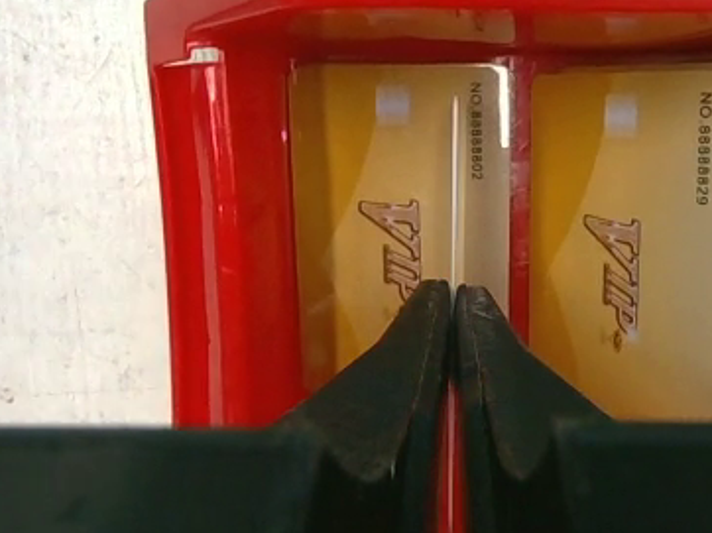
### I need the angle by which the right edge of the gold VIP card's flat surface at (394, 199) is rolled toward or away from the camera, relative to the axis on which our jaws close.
Away by 2 deg

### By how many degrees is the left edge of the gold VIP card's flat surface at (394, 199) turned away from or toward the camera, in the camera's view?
Away by 3 deg

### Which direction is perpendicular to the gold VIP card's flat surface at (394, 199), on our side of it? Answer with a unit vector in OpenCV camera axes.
x=-0.10, y=0.20, z=-0.98

